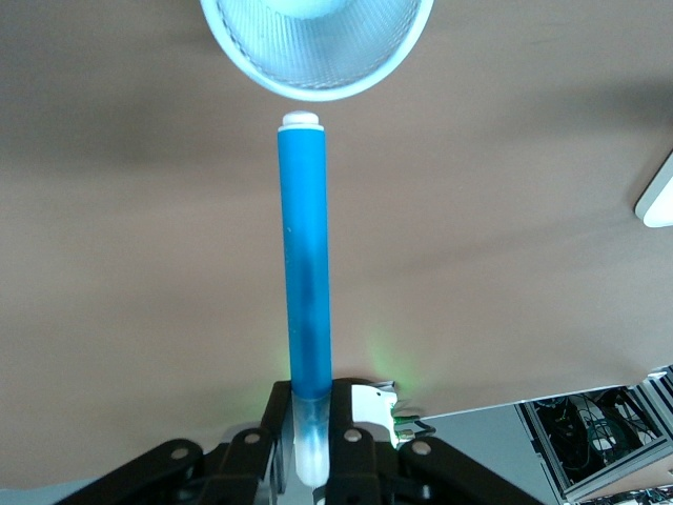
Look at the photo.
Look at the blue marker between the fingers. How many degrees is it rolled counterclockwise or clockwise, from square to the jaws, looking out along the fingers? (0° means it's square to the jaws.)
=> 0°.
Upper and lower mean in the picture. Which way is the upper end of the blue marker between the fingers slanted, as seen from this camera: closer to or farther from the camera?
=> Closer to the camera.
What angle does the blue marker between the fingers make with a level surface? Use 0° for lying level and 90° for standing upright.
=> 32°.
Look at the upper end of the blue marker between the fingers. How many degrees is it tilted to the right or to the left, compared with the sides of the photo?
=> 2° to the left.
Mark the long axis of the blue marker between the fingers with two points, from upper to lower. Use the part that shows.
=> (299, 112) and (311, 399)
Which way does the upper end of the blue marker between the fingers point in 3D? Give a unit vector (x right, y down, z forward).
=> (-0.02, -0.96, -0.27)
